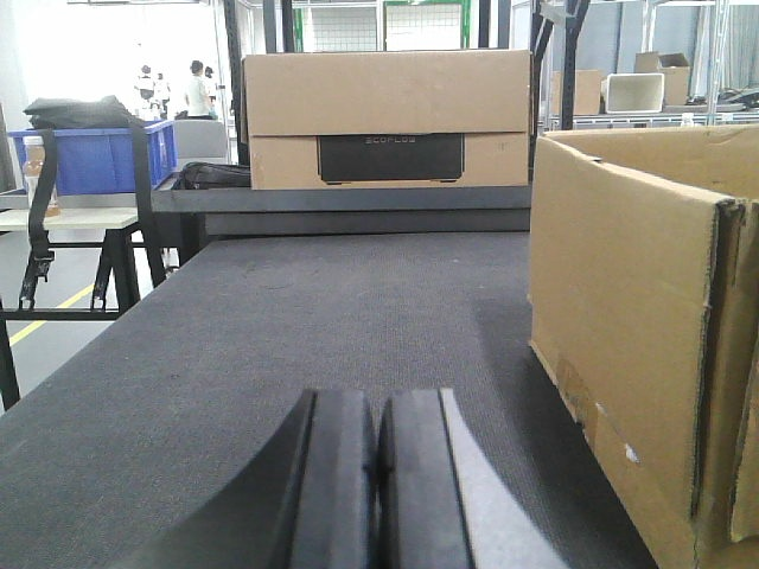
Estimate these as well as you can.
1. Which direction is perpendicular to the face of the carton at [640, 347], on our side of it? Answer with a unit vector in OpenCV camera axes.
x=-1.00, y=0.06, z=0.03
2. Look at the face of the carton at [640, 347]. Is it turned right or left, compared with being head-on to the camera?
Left
